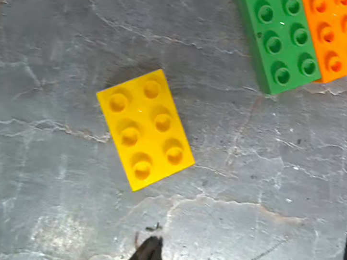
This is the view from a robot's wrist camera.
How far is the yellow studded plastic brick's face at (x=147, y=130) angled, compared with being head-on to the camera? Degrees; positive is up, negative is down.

-6

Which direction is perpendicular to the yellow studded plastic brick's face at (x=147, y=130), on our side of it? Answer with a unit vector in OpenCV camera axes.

[0.03, 0.10, -0.99]

